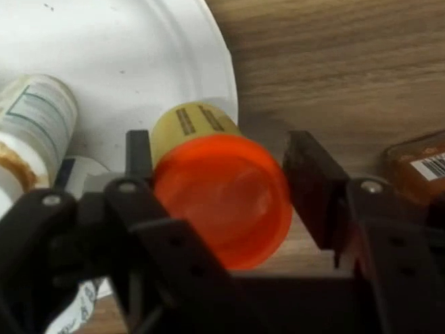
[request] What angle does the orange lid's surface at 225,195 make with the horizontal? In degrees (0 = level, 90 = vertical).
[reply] 3°
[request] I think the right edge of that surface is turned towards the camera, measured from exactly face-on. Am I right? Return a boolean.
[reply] false
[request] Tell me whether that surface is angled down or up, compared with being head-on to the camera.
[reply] down
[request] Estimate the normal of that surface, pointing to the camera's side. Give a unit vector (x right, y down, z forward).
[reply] [0.14, 0.41, -0.90]
